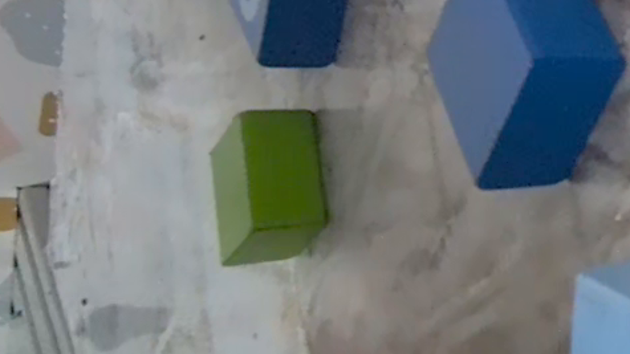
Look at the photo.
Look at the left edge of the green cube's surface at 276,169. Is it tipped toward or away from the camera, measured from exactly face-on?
toward
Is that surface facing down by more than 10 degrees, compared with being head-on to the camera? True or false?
false
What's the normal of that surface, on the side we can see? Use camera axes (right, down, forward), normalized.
x=0.23, y=-0.30, z=-0.93
